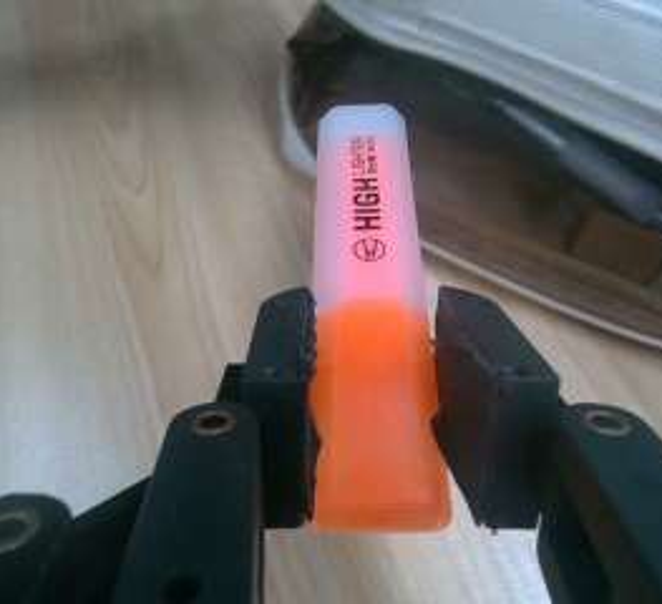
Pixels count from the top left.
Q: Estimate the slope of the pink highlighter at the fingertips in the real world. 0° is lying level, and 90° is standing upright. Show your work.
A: Ends: upper (362, 105); lower (377, 530)
Axis, lower to upper (right, down, forward): x=0.02, y=-0.76, z=0.65
Up: x=-0.05, y=-0.47, z=-0.88
Result: 12 degrees
